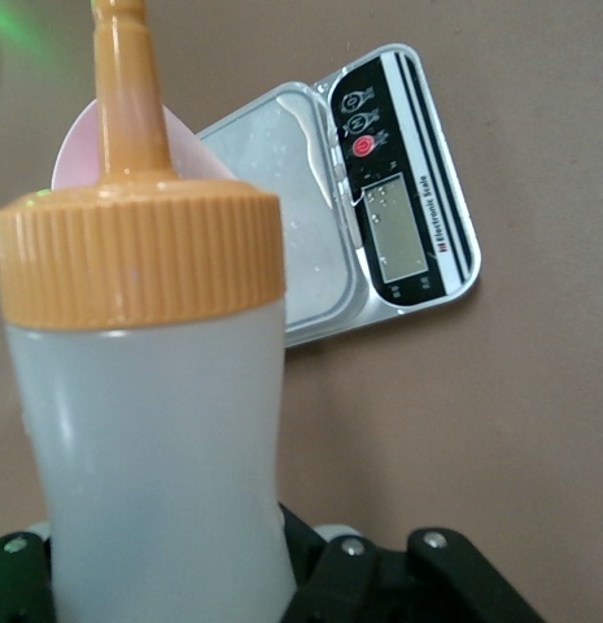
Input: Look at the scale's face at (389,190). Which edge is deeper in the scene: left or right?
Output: Left.
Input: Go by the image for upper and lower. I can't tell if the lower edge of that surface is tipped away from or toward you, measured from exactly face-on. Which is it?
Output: Toward.
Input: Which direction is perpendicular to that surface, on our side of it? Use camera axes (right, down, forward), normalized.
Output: [-0.42, -0.17, -0.89]
